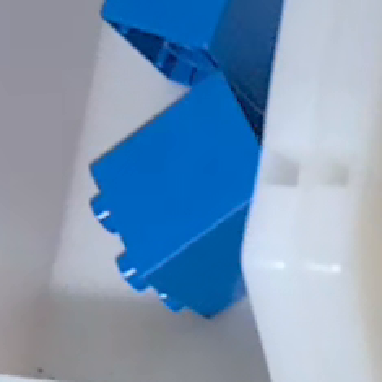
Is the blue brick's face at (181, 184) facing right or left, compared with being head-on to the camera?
left

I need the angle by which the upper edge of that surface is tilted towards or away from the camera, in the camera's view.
away from the camera by 23°

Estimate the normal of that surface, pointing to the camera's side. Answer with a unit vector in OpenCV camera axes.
[-0.48, -0.34, -0.81]

